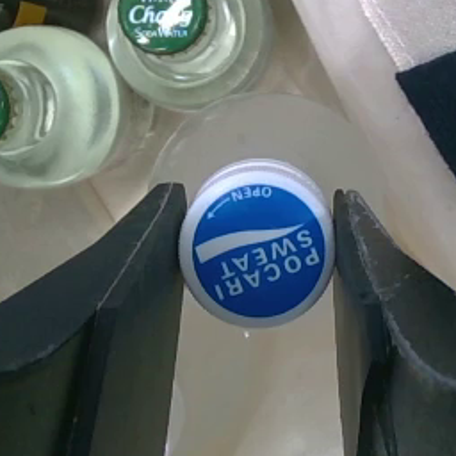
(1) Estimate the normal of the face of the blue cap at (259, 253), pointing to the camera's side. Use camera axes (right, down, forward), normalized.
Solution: x=-0.08, y=0.14, z=-0.99
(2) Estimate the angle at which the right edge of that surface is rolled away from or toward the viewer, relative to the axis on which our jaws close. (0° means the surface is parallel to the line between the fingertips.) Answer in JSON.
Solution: {"direction": "none", "degrees": 0}
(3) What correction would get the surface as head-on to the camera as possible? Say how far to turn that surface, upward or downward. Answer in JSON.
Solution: {"turn": "up", "degrees": 10}
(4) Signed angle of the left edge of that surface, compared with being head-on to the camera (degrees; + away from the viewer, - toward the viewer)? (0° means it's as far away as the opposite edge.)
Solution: 2
